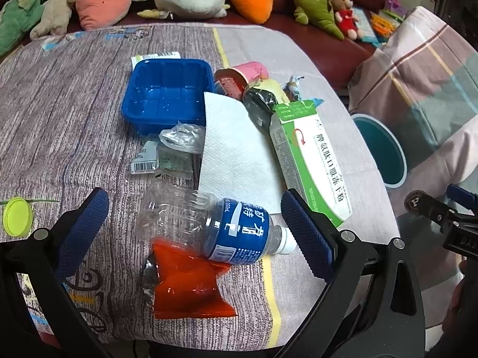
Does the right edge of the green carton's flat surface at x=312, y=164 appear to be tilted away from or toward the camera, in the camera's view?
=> away from the camera
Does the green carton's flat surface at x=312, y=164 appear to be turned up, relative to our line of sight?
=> yes
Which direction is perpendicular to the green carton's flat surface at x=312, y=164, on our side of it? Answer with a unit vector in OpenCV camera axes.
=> (0.41, -0.14, -0.90)
